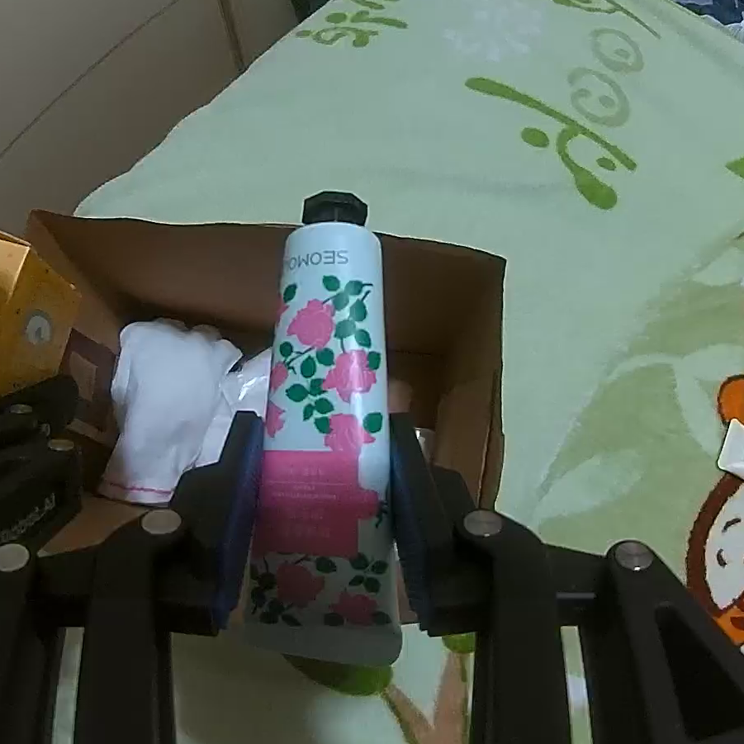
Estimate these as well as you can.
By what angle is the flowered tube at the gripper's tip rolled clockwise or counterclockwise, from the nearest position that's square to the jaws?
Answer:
CW by 3 degrees.
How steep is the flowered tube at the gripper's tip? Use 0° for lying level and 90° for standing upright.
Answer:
6 degrees.
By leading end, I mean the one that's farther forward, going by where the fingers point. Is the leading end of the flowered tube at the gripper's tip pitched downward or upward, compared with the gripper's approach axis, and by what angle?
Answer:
Up by 54 degrees.
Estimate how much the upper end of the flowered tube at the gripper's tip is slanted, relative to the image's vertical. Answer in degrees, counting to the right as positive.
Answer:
2
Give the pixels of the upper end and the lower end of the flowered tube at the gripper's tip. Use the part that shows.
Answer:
<333, 192> and <317, 666>
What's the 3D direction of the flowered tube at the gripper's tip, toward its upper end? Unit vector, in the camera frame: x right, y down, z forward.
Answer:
(0.01, -0.98, 0.21)
